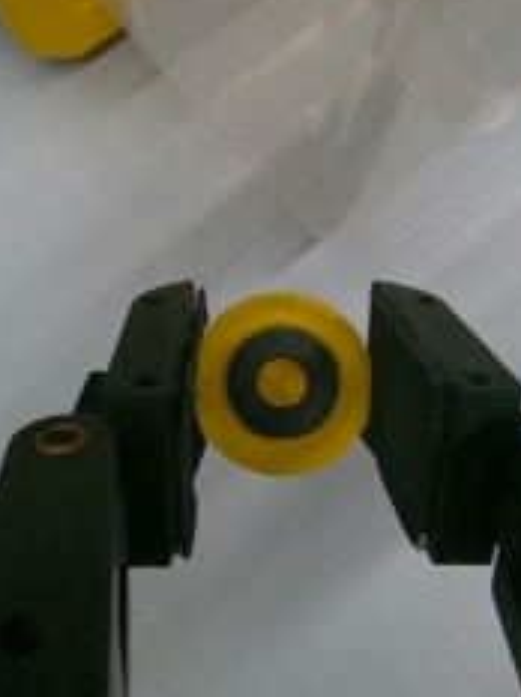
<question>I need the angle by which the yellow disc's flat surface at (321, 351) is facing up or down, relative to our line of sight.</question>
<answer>1 deg down</answer>
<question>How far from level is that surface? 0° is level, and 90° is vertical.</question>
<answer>15 deg</answer>
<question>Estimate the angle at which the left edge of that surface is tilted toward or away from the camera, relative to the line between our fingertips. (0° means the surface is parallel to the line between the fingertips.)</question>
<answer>5 deg away</answer>
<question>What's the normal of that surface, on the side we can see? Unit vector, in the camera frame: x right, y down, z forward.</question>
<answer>(-0.06, 0.02, -1.00)</answer>
